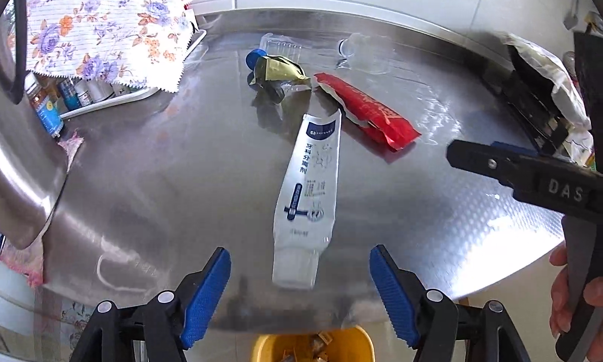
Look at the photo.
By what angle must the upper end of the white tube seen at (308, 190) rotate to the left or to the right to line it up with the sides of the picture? turn it 11 degrees left
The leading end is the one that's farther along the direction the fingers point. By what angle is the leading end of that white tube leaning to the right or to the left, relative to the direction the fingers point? 12 degrees right
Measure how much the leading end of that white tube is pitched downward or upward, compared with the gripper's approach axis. 34 degrees up
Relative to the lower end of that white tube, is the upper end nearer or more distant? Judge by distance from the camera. more distant
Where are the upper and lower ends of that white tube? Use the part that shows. (327, 91) and (288, 289)
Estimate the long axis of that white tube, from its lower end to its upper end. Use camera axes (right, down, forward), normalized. x=0.16, y=-0.72, z=0.67
